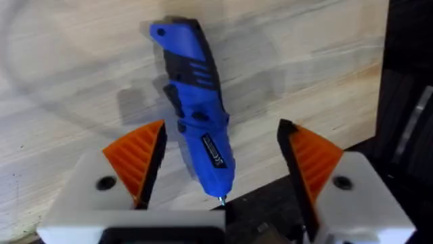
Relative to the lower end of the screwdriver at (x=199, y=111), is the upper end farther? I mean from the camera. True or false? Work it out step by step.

Ends: upper (x=173, y=15); lower (x=224, y=204)
Axis, lower to upper (right, down, forward): x=-0.22, y=-0.89, z=-0.41
Result: false

